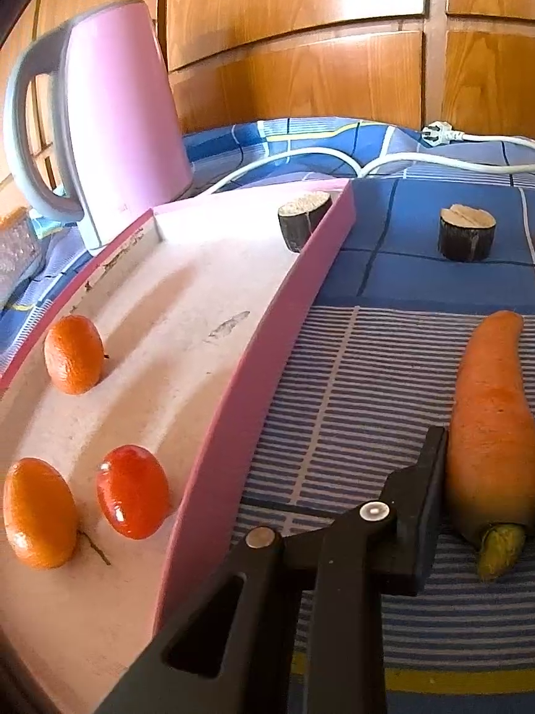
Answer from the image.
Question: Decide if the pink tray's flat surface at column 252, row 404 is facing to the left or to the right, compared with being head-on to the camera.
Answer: To the right

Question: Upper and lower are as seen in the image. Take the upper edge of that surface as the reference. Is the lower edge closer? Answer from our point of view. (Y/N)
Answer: N

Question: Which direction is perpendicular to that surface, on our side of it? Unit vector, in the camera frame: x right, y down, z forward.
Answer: [0.90, 0.08, -0.42]

